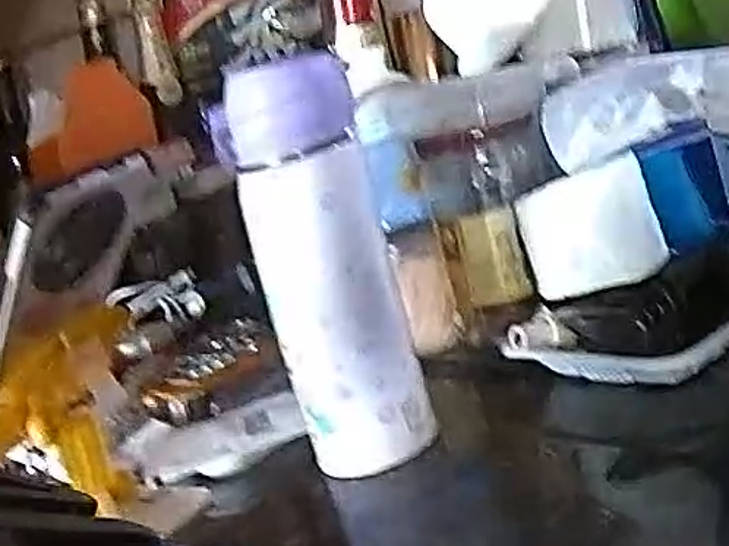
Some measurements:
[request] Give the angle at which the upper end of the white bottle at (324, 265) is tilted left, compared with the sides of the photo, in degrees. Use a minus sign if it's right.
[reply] 15
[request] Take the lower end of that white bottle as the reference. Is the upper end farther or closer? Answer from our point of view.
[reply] closer
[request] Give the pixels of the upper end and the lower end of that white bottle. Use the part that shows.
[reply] (276, 58) and (387, 469)
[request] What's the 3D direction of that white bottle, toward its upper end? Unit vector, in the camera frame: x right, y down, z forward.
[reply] [-0.28, -0.93, -0.24]
